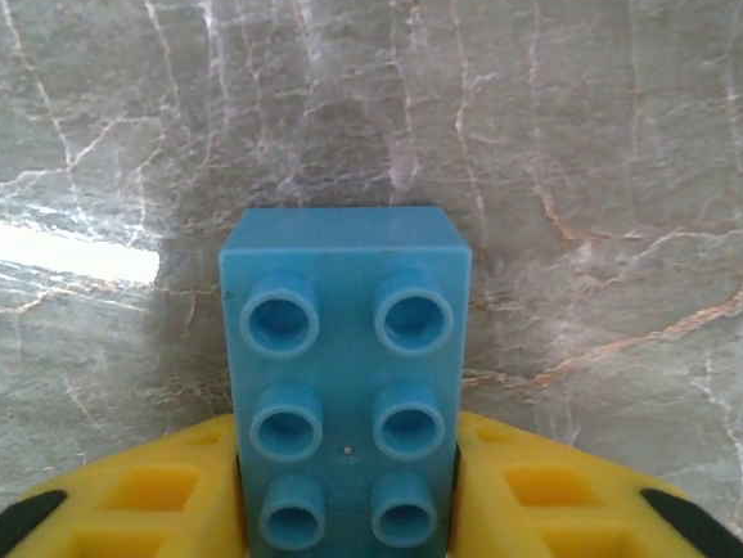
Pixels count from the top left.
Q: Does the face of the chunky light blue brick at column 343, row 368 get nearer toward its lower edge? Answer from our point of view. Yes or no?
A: no
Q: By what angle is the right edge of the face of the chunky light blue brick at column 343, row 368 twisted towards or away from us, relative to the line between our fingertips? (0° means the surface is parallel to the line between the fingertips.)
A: 3 degrees away
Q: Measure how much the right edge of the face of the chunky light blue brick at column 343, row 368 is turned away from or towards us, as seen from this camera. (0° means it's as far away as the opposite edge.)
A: 3 degrees away
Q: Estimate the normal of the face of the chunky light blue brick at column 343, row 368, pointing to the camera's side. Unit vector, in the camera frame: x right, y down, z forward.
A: [0.10, 0.36, -0.93]
